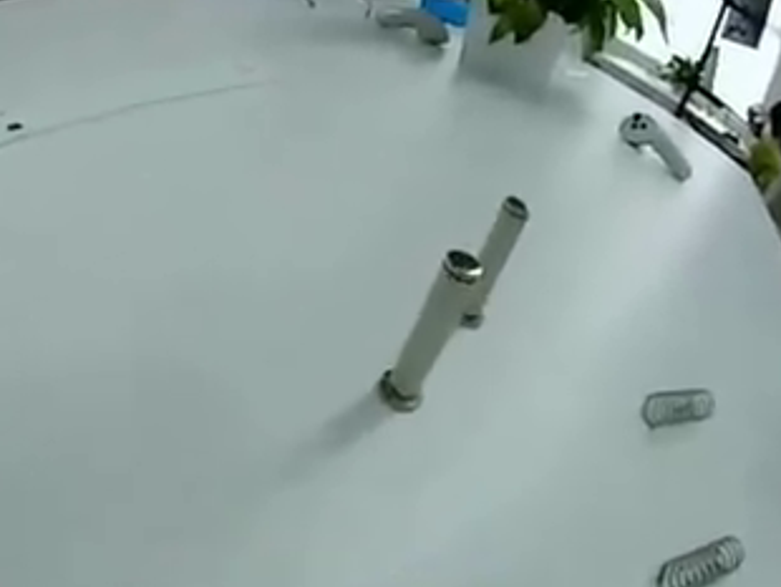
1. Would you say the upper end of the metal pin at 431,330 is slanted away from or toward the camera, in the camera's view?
Toward.
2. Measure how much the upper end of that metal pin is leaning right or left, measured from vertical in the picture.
28 degrees right.
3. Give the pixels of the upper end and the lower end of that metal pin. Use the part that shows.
470,255 and 390,405
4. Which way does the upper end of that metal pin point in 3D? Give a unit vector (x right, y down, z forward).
(0.33, -0.74, -0.59)
